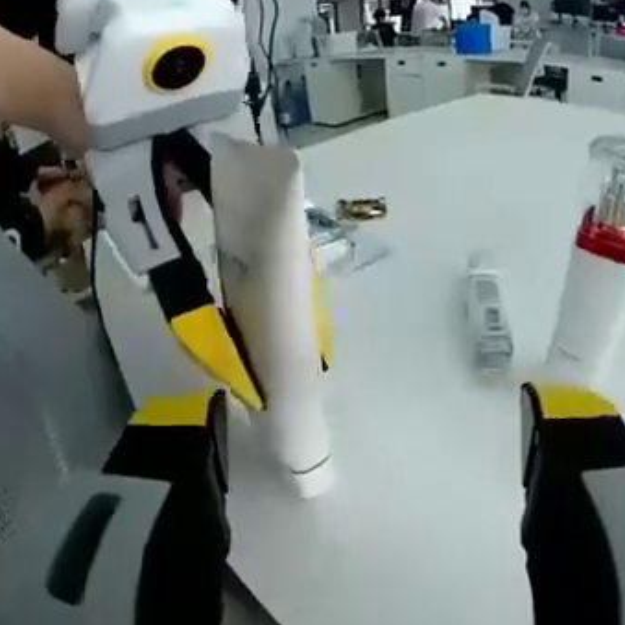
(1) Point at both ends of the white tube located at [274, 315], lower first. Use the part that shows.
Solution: [317, 495] and [249, 130]
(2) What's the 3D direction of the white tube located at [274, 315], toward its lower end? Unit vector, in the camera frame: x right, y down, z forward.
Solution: [0.11, 0.85, 0.51]
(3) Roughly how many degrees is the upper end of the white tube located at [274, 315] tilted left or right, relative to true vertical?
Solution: right by 7 degrees
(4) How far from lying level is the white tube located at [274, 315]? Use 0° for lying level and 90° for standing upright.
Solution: 80 degrees
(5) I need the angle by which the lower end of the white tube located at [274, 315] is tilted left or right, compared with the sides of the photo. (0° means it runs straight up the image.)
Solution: right by 11 degrees
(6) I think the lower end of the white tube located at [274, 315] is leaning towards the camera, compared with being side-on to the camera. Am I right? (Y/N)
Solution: N
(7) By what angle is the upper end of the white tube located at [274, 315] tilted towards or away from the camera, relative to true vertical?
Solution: away from the camera by 7 degrees
